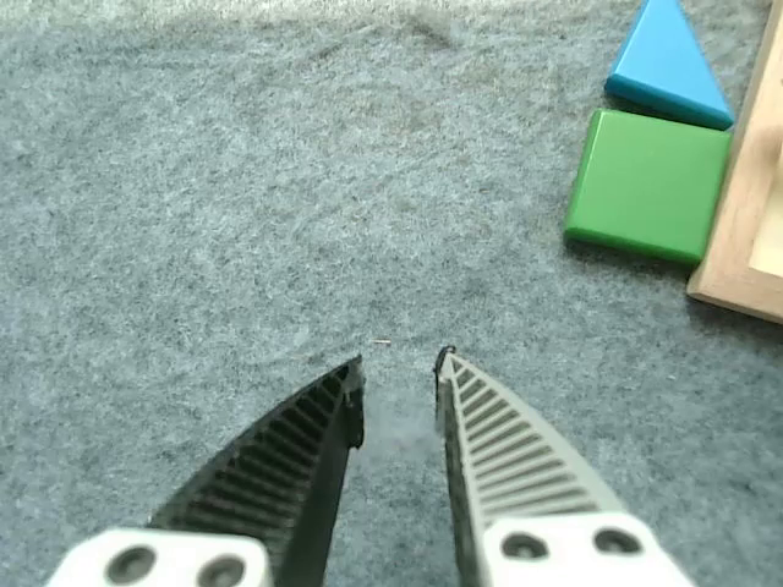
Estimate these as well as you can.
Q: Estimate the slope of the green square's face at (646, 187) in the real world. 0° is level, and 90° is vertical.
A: 1 degree
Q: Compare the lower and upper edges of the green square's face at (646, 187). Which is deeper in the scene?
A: Upper
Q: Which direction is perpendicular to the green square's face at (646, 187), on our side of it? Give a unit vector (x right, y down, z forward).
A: (-0.14, -0.09, -0.99)
